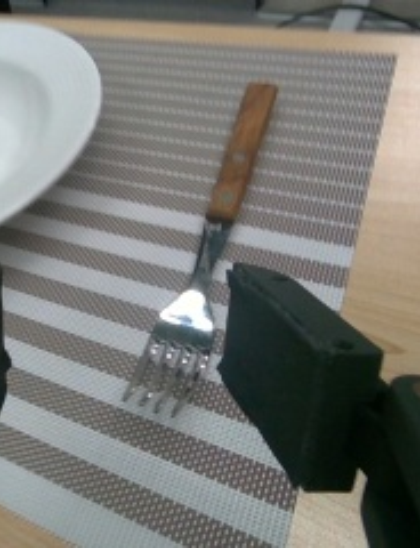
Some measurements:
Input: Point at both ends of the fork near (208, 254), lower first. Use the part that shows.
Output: (157, 413) and (262, 83)
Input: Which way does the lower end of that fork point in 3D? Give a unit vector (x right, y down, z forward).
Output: (-0.24, 0.80, -0.54)
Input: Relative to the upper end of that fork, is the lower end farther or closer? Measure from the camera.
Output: Closer
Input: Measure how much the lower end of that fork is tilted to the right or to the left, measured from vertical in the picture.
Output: To the left by 18 degrees
